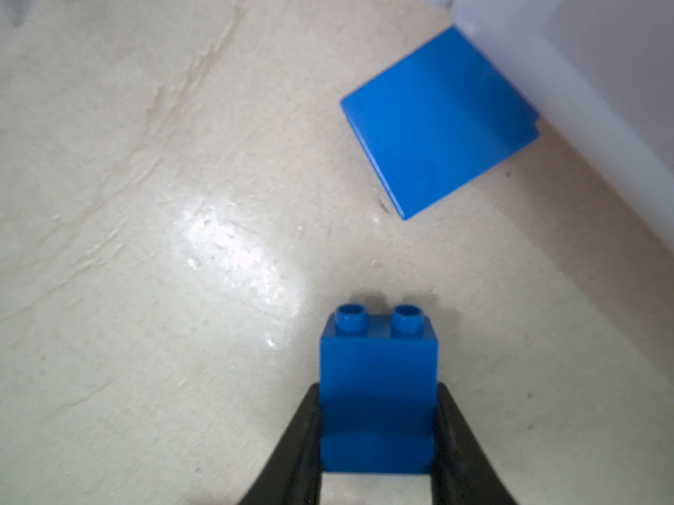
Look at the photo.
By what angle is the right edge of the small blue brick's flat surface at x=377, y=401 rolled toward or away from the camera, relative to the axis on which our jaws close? 1° toward
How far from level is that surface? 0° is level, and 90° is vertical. 3°
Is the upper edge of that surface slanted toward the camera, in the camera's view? yep
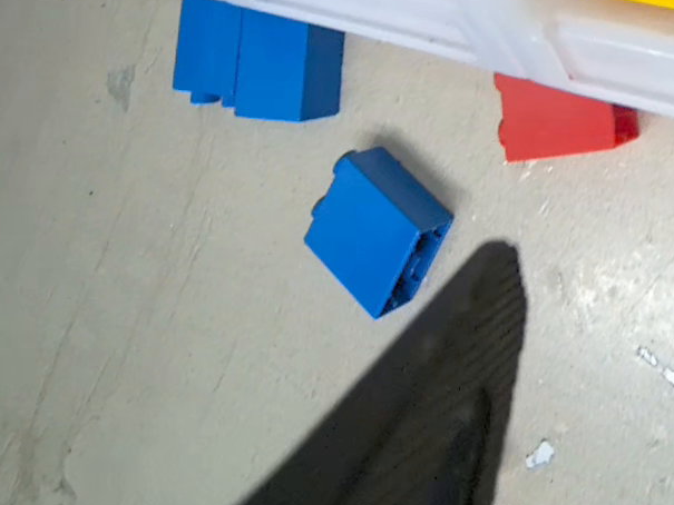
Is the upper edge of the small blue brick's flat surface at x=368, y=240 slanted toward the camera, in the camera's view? yep
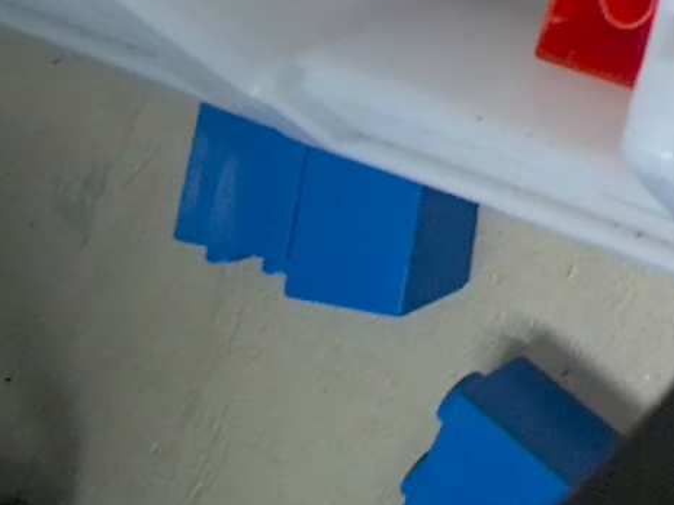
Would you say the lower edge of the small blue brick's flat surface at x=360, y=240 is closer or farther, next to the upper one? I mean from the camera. farther
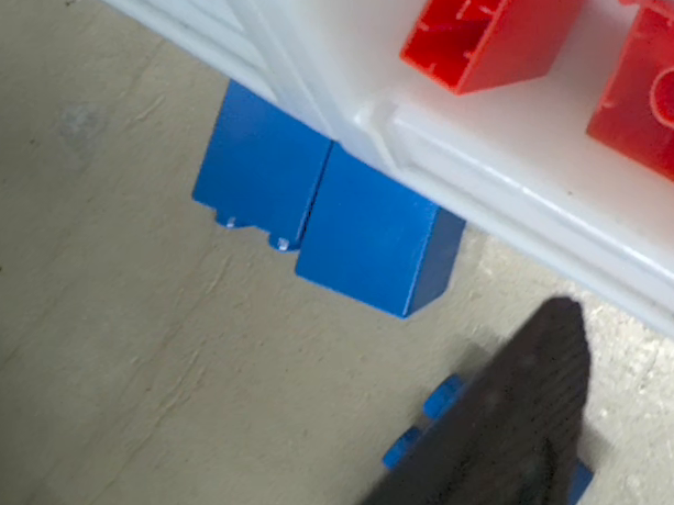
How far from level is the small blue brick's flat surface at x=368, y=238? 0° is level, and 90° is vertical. 3°
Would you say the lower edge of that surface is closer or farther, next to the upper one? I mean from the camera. farther
